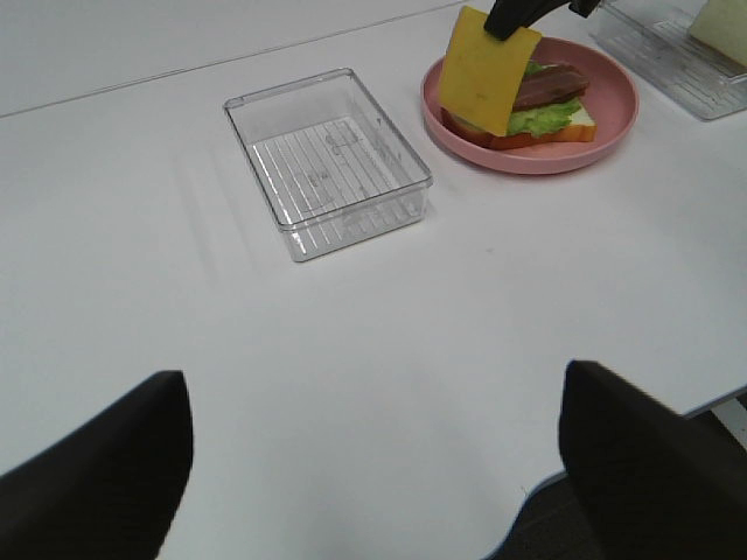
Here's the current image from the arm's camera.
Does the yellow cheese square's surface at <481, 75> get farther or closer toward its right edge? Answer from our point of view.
Closer.
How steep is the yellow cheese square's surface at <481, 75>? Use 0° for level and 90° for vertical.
79°.
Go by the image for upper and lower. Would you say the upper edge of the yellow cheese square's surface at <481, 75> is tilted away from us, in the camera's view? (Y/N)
N
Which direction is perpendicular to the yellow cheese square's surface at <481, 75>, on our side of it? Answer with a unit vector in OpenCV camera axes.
x=-0.65, y=0.47, z=-0.60
